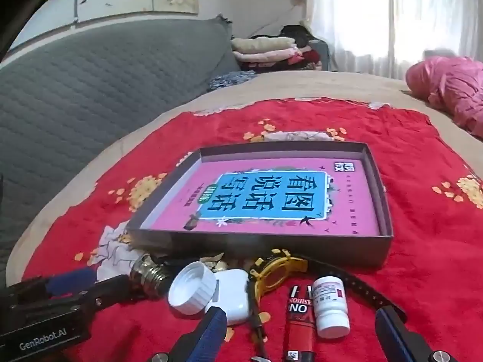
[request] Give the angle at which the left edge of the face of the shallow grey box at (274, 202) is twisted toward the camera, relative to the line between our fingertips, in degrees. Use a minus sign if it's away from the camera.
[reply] -3
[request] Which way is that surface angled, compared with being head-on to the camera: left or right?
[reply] left
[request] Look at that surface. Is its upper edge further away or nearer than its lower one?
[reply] further away
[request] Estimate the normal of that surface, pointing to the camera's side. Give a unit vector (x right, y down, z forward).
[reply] x=-0.20, y=-0.86, z=-0.48
